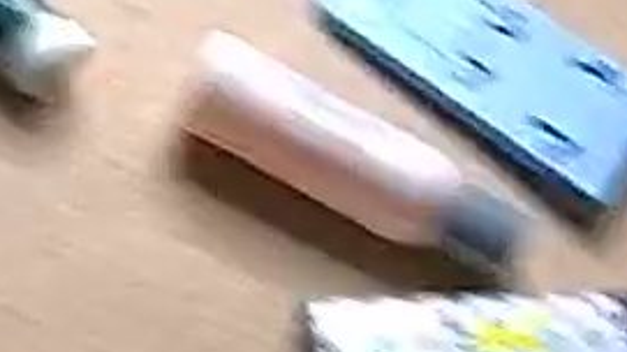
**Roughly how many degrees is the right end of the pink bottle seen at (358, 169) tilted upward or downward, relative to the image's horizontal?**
28 deg down.

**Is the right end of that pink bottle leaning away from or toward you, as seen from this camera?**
Away.

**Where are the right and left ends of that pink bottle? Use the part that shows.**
(530, 260) and (185, 77)

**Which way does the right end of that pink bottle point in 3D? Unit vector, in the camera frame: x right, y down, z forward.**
(0.88, 0.46, 0.13)

